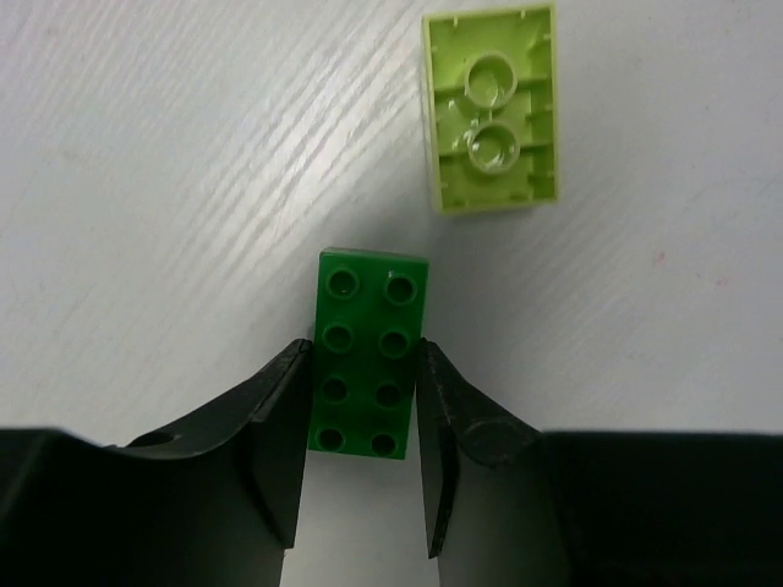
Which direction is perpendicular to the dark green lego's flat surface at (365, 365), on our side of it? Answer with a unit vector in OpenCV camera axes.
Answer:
x=-0.01, y=0.20, z=-0.98
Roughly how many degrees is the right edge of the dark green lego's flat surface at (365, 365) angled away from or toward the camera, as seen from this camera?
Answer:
toward the camera by 4 degrees
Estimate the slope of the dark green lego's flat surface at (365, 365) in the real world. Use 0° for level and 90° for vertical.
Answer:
2 degrees
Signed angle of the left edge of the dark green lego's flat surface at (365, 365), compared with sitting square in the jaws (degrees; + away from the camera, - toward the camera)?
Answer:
1
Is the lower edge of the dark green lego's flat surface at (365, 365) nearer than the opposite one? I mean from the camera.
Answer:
no
